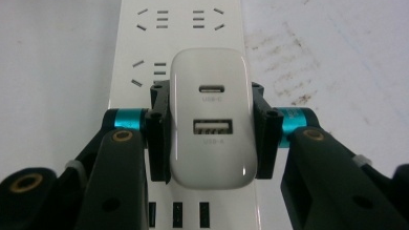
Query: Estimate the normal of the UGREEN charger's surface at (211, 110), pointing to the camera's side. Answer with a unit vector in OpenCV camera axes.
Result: x=0.04, y=-0.27, z=-0.96
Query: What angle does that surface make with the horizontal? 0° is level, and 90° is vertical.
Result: 2 deg.
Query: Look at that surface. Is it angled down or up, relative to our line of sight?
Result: Up.
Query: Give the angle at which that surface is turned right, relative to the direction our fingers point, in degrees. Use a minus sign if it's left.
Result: -3
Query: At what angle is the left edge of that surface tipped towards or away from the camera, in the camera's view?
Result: 4 deg towards the camera.
